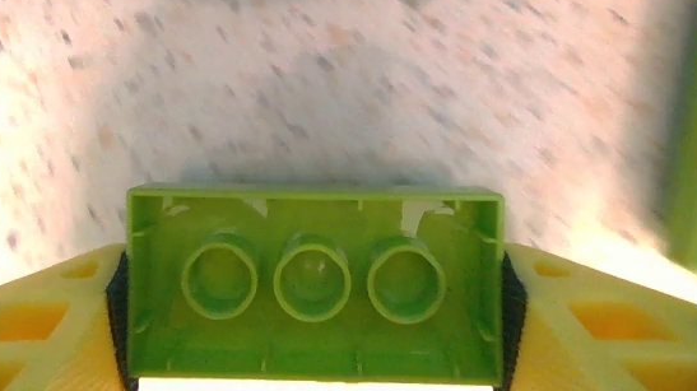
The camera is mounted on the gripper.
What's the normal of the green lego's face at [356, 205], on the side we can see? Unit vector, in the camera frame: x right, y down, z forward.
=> x=0.05, y=0.12, z=-0.99
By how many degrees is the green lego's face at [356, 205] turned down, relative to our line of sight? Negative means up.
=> 8
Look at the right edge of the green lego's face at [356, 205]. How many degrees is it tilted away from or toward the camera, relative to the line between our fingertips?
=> toward the camera by 1 degree
